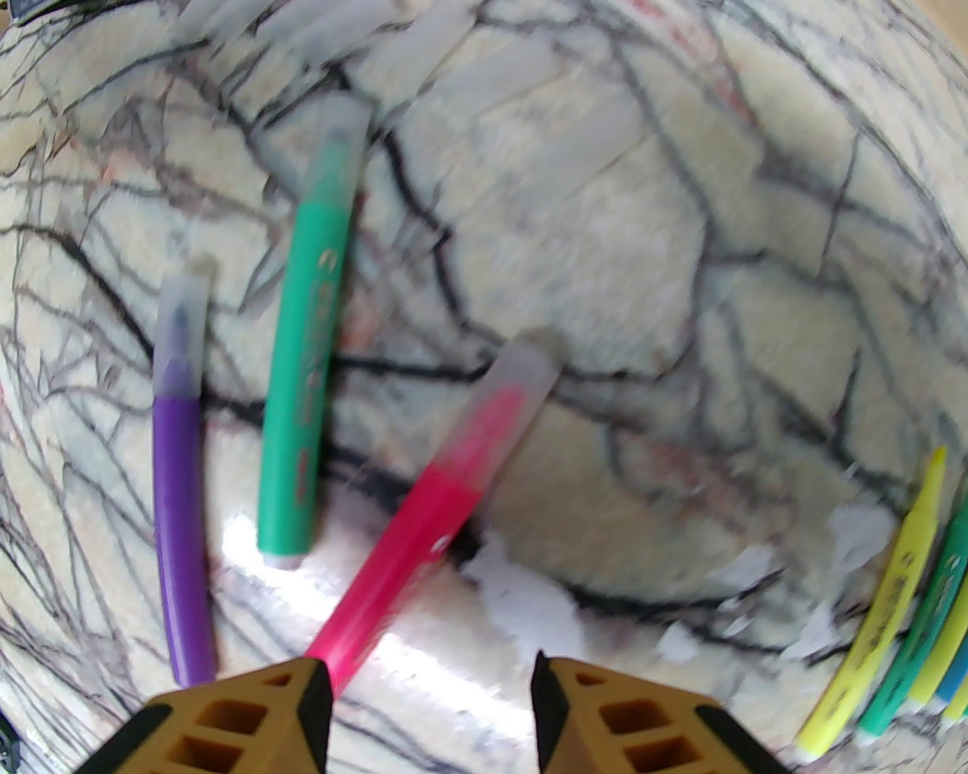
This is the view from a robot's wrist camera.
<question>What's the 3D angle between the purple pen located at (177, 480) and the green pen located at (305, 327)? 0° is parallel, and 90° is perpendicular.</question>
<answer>5 degrees</answer>
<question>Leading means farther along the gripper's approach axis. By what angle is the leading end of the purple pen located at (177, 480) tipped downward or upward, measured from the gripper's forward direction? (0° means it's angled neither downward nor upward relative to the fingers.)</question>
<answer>up by 60 degrees</answer>
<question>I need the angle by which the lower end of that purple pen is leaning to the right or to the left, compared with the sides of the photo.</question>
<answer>right by 2 degrees</answer>
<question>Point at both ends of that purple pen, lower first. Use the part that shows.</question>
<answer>(199, 686) and (187, 270)</answer>
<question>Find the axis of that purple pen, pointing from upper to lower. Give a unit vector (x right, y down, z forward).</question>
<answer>[-0.01, 1.00, -0.06]</answer>
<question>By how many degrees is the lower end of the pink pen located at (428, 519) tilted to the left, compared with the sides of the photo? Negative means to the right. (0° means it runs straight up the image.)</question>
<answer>34</answer>
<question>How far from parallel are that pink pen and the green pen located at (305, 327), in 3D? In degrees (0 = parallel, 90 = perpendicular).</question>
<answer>27 degrees</answer>
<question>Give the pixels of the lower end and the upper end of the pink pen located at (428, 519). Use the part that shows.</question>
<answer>(312, 682) and (540, 348)</answer>
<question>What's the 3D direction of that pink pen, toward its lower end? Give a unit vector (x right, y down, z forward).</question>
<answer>[-0.54, 0.83, -0.12]</answer>
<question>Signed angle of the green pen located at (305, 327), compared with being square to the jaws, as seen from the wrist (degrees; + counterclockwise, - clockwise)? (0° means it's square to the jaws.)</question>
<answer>-8</answer>
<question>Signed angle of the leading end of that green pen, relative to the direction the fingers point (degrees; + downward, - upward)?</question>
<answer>-60</answer>
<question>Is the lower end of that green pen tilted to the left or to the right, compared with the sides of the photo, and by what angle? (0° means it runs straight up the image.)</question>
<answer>left by 8 degrees</answer>
